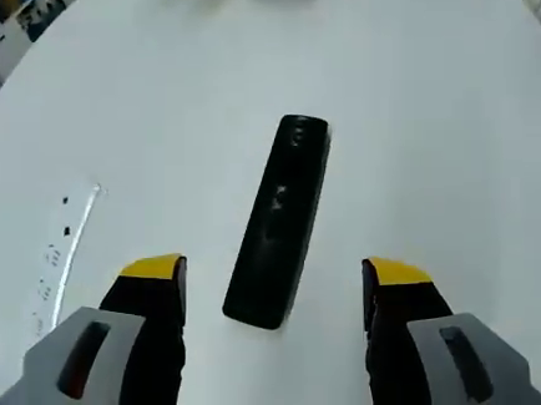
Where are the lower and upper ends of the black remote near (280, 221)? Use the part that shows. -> (250, 324) and (307, 115)
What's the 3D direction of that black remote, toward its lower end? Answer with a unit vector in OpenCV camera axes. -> x=-0.27, y=0.94, z=-0.23
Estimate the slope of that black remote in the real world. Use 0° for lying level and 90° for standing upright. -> 0°
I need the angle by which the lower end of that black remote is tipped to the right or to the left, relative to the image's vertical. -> to the left by 15°
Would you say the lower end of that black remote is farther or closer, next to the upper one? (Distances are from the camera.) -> closer
